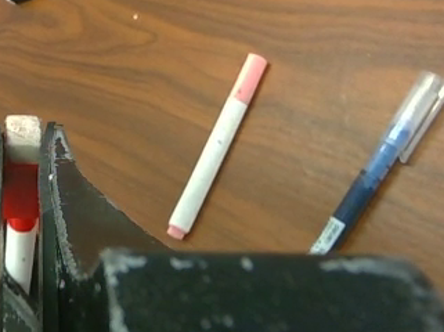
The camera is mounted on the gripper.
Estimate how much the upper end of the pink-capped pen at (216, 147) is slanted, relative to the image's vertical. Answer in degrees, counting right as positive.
25
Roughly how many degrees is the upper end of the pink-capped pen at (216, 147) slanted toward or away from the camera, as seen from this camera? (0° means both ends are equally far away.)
Away by 1°
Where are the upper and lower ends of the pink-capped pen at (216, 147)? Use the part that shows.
(259, 55) and (174, 237)
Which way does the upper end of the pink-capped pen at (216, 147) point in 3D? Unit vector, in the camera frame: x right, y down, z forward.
[0.42, -0.91, 0.00]
